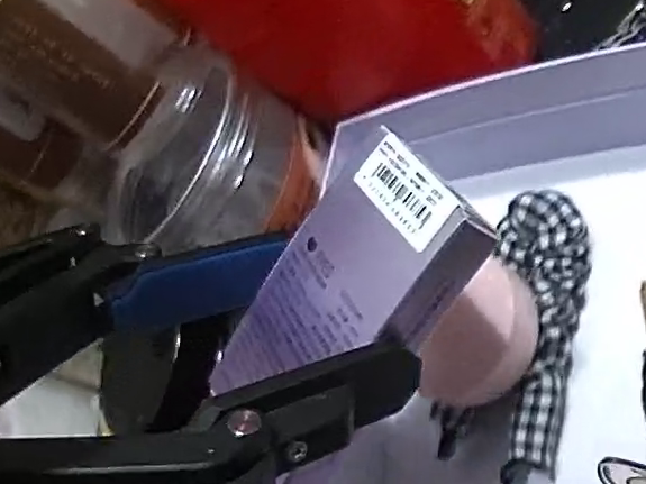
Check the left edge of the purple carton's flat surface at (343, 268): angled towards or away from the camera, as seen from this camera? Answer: away from the camera
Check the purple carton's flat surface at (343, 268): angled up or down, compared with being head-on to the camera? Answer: up
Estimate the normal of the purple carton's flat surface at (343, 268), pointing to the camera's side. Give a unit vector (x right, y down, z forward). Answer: (-0.73, -0.33, -0.59)
